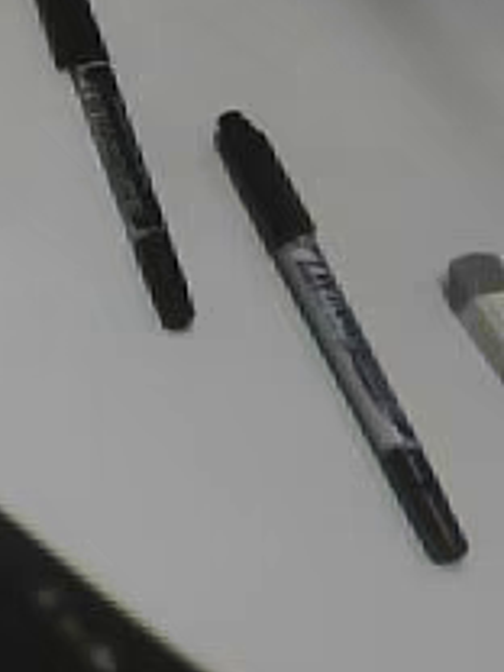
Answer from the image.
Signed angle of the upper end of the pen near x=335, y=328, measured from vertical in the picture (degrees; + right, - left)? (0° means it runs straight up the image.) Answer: -27
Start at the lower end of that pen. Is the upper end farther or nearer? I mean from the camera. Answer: Farther.
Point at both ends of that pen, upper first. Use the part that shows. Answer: x=226, y=114 and x=453, y=561
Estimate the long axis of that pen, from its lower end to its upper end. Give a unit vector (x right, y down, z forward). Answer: (-0.33, -0.82, 0.48)
